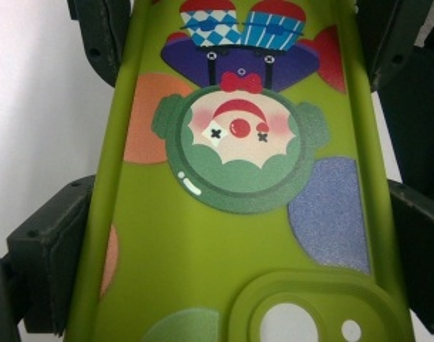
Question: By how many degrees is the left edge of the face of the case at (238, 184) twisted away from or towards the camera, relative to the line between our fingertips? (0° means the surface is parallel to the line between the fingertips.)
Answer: 1° away

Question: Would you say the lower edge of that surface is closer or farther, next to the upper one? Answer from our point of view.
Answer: Closer

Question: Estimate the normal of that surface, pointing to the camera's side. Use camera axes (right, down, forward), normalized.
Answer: [0.03, -0.37, -0.93]

